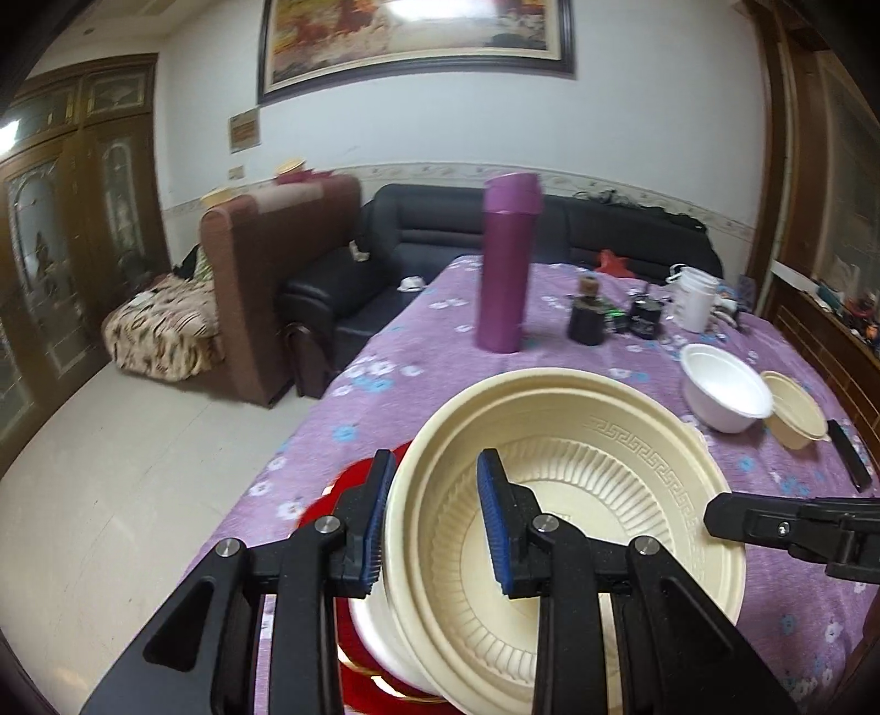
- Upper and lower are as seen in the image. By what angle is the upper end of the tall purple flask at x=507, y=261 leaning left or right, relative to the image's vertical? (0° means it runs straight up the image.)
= Right by 5 degrees.
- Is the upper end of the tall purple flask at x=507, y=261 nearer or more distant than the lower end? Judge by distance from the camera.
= Nearer.
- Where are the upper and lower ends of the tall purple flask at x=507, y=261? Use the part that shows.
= x=514, y=170 and x=496, y=353
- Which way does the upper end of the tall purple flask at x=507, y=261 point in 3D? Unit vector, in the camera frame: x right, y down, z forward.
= [0.04, -0.89, -0.46]
